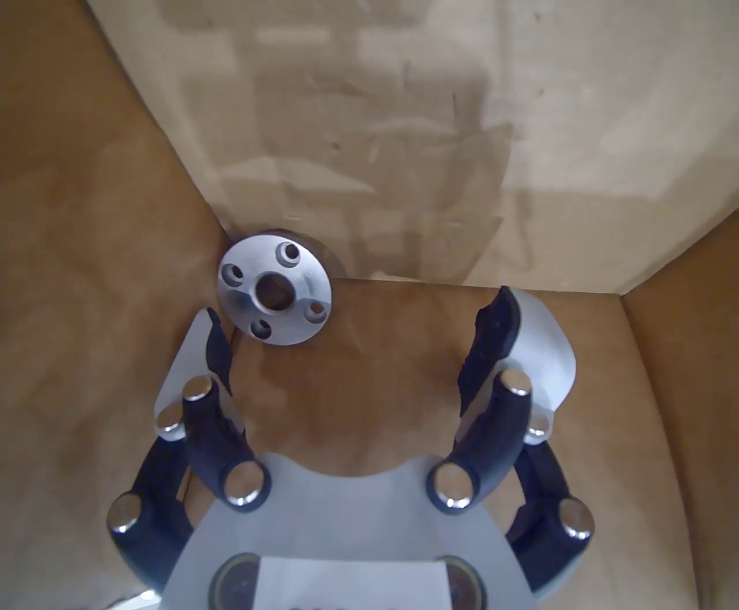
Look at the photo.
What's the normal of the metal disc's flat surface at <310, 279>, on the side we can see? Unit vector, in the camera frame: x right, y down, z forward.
(-0.01, 0.42, -0.91)
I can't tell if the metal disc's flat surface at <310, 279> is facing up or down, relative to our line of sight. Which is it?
down
